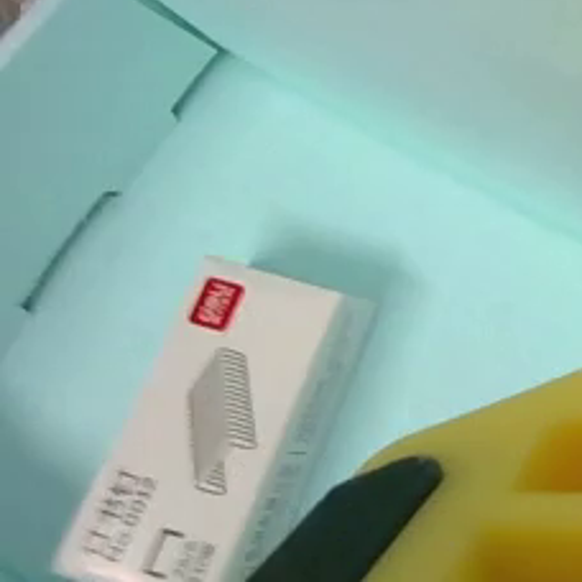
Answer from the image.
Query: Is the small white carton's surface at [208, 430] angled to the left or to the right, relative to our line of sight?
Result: To the left
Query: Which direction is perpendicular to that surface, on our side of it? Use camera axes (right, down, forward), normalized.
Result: x=-0.44, y=-0.14, z=-0.89
